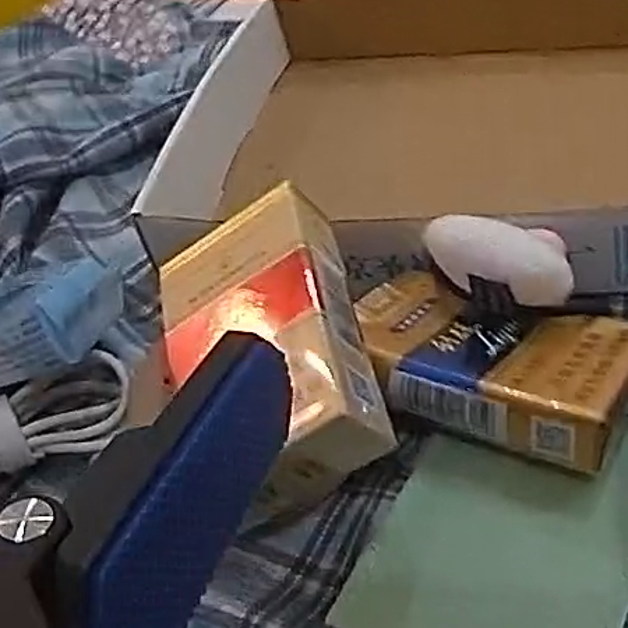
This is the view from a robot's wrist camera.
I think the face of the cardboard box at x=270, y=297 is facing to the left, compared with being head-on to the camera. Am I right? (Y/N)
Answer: Y
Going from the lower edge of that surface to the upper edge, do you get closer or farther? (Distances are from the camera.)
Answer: farther
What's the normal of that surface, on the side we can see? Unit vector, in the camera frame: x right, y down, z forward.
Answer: x=-0.58, y=-0.48, z=-0.65
